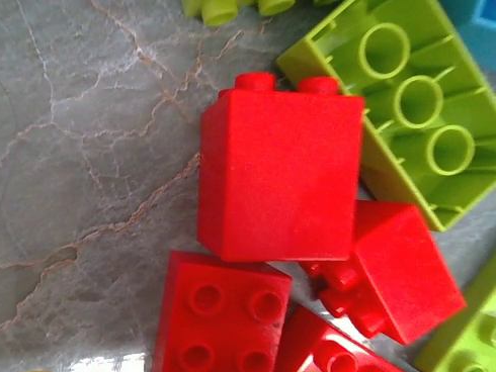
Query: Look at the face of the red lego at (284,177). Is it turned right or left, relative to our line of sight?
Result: right
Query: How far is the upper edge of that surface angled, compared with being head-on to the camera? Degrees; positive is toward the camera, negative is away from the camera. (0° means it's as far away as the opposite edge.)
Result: -1
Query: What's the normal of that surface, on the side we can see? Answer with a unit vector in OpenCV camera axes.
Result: [0.28, 0.00, -0.96]
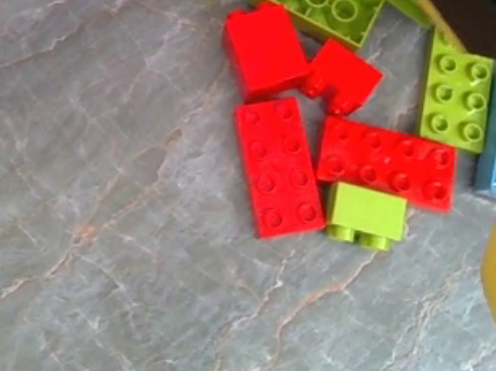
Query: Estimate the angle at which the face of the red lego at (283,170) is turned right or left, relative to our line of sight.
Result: right by 8 degrees
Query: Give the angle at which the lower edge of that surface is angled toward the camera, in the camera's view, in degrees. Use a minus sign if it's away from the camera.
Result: 7
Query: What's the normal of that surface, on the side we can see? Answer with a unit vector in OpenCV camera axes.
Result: [0.08, -0.10, -0.99]
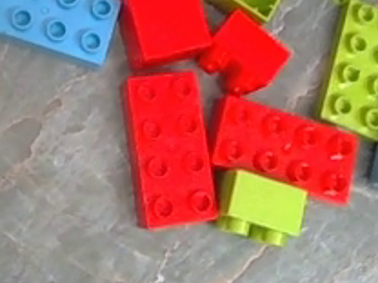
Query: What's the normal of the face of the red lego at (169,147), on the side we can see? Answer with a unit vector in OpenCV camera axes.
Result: [0.24, -0.09, -0.97]
